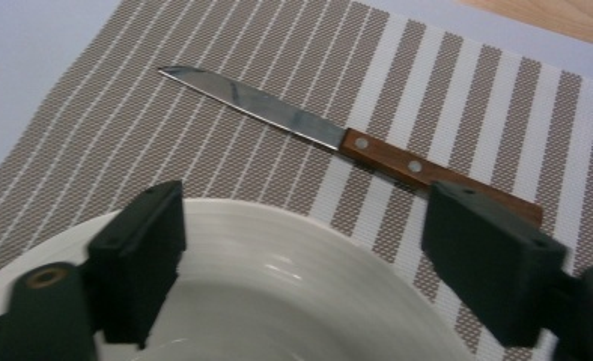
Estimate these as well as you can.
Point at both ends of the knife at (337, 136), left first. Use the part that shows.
(160, 67) and (543, 217)
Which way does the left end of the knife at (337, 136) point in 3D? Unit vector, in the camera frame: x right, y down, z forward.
(-0.91, -0.39, 0.12)
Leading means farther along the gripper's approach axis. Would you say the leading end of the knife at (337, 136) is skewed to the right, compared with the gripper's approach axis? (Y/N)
N
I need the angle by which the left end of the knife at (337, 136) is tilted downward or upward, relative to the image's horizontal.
up by 21°
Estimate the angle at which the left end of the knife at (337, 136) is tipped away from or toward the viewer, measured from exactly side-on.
away by 4°
